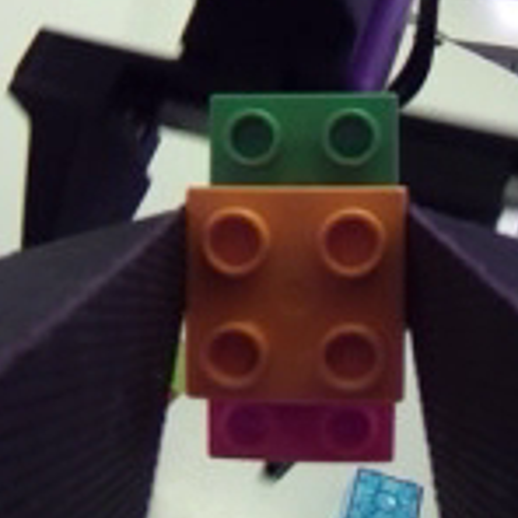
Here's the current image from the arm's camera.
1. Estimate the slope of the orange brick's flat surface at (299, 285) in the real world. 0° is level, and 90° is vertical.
62°
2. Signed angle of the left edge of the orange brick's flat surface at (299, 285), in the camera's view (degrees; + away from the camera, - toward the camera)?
4
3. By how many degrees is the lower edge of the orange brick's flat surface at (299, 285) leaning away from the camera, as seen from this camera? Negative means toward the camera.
6
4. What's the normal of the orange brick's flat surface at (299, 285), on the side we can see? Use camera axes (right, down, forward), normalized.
x=-0.13, y=0.07, z=-0.99
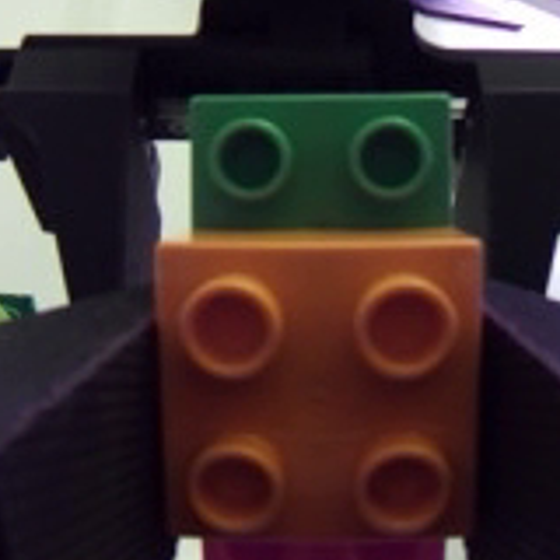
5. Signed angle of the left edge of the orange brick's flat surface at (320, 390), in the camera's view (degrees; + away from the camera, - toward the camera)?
1
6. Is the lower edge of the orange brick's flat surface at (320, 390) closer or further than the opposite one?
Further
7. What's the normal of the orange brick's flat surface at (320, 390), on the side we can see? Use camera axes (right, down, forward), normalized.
x=-0.07, y=0.17, z=-0.98
